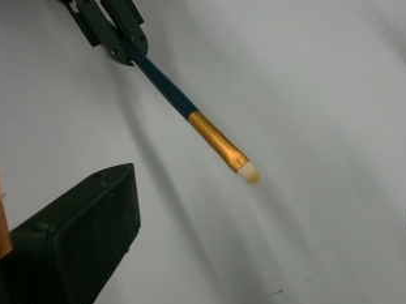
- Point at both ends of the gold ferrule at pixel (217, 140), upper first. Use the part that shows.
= (191, 114) and (242, 166)
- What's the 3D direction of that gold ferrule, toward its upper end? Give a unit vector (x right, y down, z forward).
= [-0.56, -0.62, 0.56]
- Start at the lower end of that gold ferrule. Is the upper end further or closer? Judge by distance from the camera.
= further
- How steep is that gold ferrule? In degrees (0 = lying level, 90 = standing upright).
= 13 deg
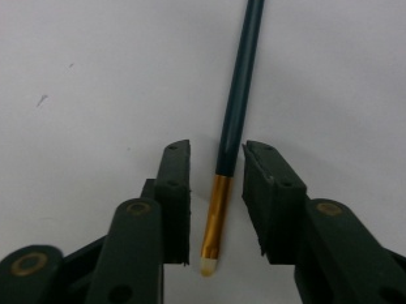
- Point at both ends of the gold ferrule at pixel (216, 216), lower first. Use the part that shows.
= (208, 258) and (223, 176)
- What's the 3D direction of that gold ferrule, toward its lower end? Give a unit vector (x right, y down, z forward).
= [-0.17, 0.98, 0.10]
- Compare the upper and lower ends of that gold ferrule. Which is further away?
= lower
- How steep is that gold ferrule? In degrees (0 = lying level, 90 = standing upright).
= 0 deg
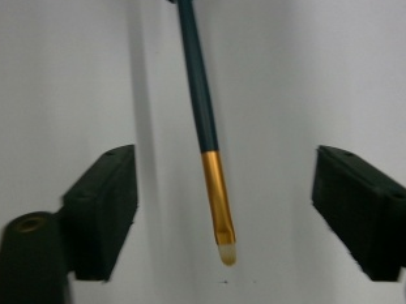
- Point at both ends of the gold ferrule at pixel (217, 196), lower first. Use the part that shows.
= (226, 244) and (209, 151)
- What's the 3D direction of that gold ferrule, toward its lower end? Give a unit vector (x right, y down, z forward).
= [0.18, 0.98, 0.01]
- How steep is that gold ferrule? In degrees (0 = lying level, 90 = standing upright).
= 3 deg
